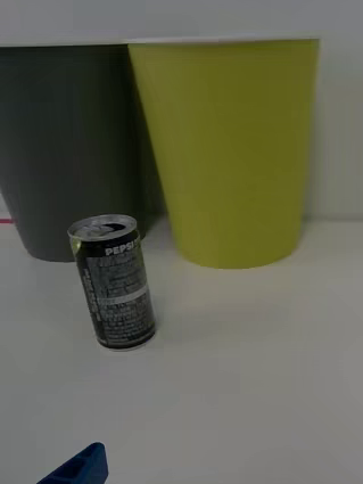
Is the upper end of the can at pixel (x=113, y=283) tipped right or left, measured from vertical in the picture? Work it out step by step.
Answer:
Ends: upper (x=99, y=215); lower (x=127, y=349)
Result: Left
